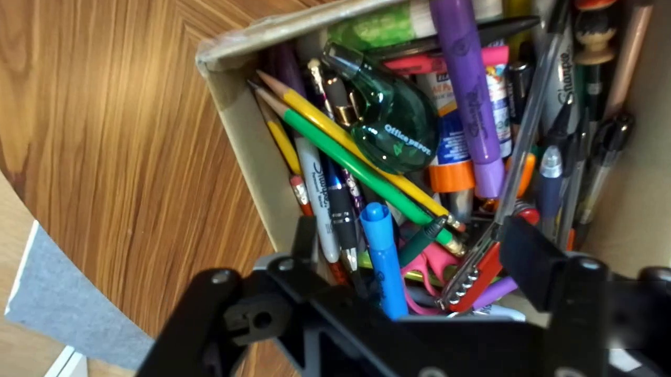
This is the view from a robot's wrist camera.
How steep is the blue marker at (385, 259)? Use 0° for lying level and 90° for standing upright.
3 deg.

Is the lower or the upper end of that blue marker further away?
Lower.

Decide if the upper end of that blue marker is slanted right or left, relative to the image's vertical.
Left.

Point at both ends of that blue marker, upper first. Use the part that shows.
(372, 202) and (398, 319)

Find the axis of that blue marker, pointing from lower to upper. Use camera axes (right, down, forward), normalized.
(-0.23, -0.87, -0.43)

